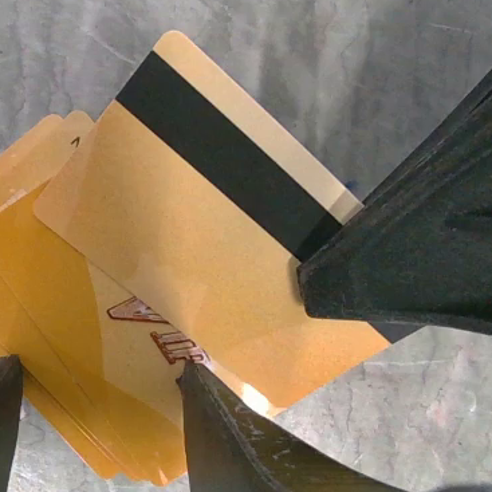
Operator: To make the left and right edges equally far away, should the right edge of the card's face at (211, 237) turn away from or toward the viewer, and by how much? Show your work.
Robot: Normal (right, down, forward): x=0.12, y=0.20, z=-0.97
Result: Turn it toward the viewer by 4°.
